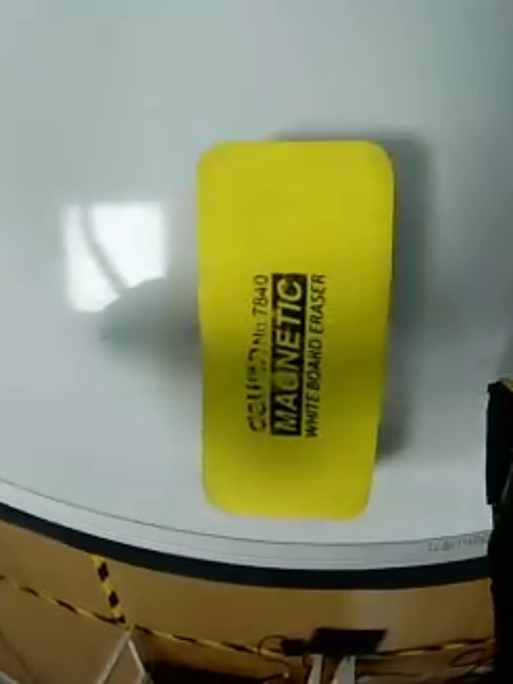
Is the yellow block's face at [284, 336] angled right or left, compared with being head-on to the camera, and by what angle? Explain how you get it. Normal (right, down, forward): [-0.18, 0.33, -0.93]
Result: left by 7 deg
